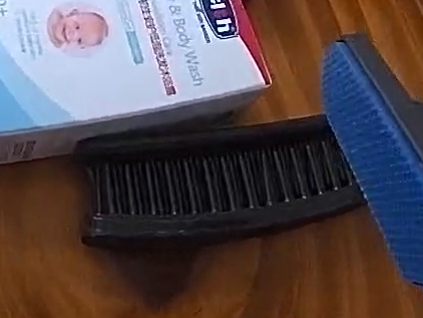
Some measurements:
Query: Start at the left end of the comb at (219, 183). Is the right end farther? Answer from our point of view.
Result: Yes.
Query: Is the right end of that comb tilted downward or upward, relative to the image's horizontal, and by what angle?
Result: Up by 9 degrees.
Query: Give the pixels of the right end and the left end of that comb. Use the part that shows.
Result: (357, 156) and (79, 199)
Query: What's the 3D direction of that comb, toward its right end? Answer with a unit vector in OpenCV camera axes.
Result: [0.92, -0.12, 0.37]
